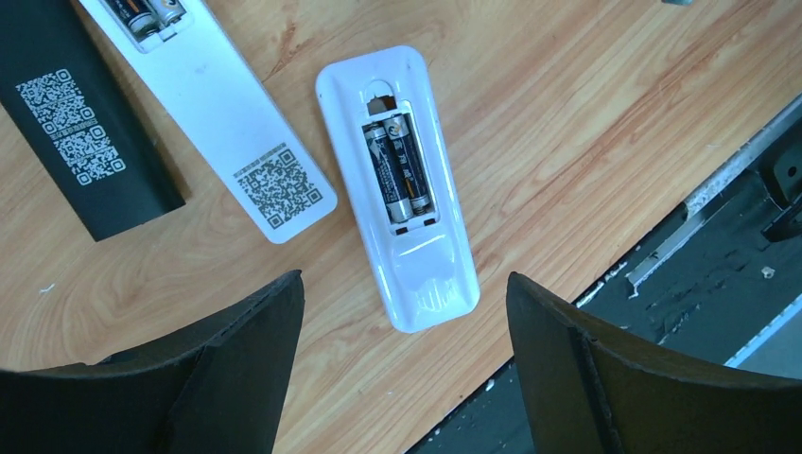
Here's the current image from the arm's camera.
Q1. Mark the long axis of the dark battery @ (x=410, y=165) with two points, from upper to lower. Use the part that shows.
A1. (x=395, y=115) and (x=425, y=213)

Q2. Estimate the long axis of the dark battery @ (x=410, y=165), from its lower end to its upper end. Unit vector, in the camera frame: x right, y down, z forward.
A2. [-0.30, -0.91, -0.28]

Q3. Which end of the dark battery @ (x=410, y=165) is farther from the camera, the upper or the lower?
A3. lower

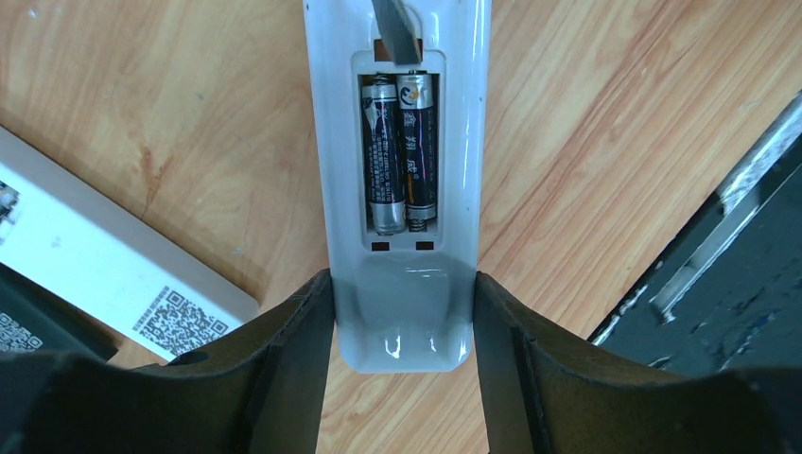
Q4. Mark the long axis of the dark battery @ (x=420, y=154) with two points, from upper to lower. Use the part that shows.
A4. (x=415, y=73) and (x=424, y=231)

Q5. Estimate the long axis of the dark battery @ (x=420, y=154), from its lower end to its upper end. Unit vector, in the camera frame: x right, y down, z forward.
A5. [-0.07, -0.94, -0.34]

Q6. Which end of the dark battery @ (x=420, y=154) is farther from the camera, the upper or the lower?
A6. lower

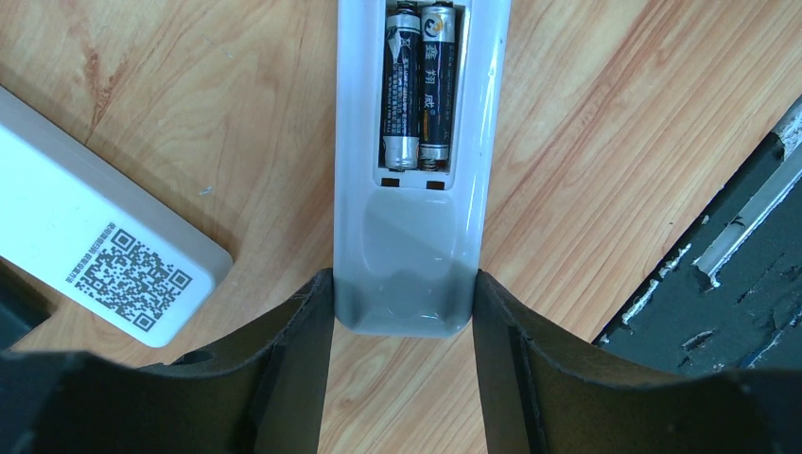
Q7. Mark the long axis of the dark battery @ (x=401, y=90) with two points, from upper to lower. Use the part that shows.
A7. (x=402, y=2) and (x=399, y=169)

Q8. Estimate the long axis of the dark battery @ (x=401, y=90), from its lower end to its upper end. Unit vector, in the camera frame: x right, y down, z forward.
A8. [0.02, -0.97, -0.24]

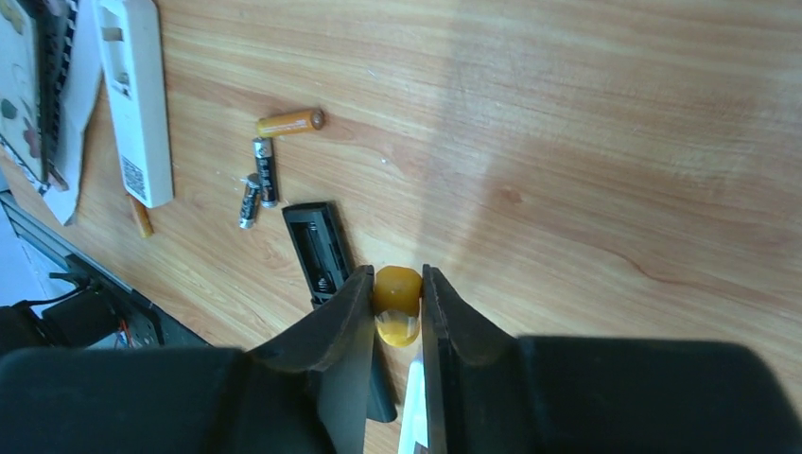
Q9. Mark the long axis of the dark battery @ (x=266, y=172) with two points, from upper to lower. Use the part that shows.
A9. (x=261, y=138) and (x=271, y=206)

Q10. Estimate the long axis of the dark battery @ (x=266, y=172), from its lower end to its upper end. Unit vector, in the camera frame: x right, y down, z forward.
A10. [0.03, -0.86, -0.50]

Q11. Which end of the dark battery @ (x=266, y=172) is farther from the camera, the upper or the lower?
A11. lower

